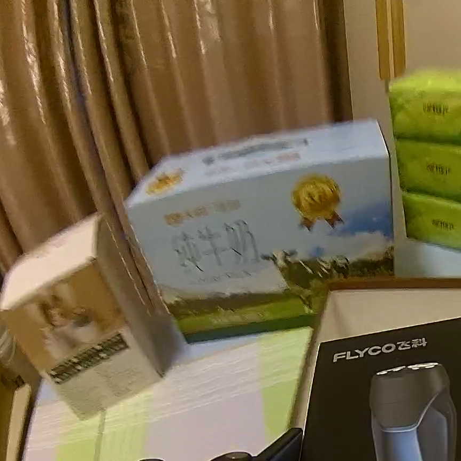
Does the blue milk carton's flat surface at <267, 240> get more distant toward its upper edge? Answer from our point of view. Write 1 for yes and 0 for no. 0
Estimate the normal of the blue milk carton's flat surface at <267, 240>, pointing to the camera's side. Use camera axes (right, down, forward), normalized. x=-0.19, y=0.48, z=-0.86
